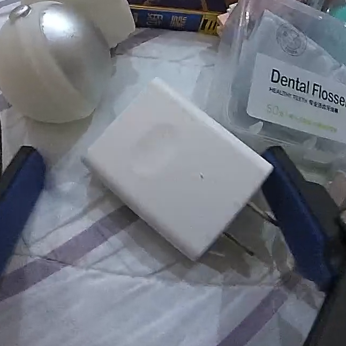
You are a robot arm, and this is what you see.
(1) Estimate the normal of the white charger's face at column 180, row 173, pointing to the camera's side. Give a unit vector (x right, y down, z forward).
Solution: x=-0.10, y=0.01, z=-0.99
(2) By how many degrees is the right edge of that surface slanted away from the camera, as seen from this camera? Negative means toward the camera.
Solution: -5
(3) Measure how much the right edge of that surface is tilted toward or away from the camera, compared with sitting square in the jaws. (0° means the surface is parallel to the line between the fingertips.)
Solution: 11 deg toward
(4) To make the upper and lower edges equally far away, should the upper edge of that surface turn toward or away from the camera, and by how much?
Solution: turn it 1 deg away from the camera
